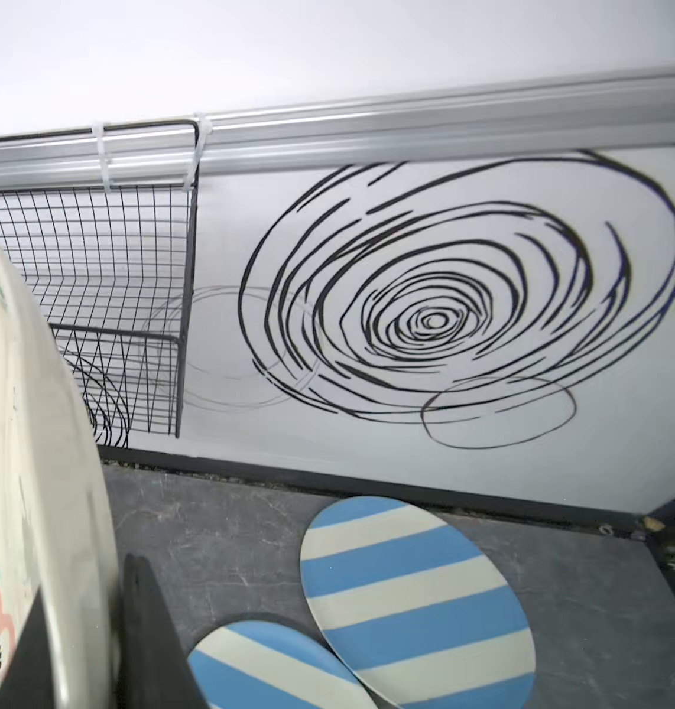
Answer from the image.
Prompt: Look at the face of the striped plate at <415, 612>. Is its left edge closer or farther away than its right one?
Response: Closer.

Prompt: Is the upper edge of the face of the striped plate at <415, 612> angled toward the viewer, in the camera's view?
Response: No.

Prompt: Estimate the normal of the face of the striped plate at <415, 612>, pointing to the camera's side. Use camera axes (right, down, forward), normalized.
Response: [0.24, -0.69, -0.69]

